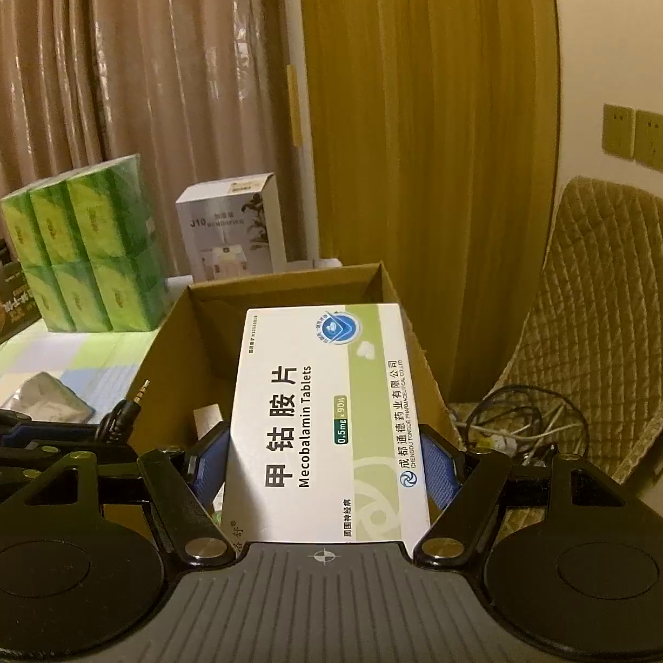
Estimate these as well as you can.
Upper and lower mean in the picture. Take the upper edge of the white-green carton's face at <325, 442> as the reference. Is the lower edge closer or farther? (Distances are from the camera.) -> closer
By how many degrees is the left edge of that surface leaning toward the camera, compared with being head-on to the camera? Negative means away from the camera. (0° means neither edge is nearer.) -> -3
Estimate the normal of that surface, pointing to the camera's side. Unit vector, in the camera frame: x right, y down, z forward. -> x=-0.04, y=-0.63, z=-0.78
